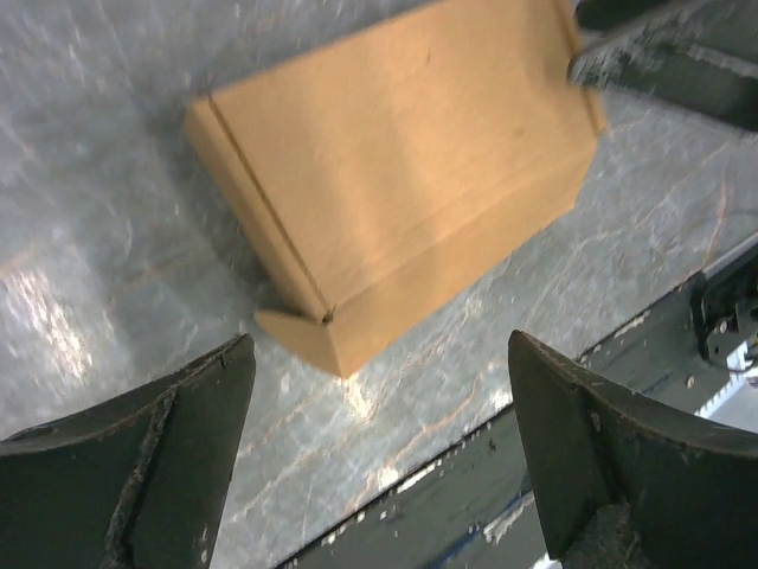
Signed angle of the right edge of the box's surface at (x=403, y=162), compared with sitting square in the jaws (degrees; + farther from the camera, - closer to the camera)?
28
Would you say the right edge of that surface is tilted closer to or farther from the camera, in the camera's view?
Farther from the camera.
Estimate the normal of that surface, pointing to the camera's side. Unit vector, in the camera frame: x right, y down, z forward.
(0.45, 0.09, -0.89)
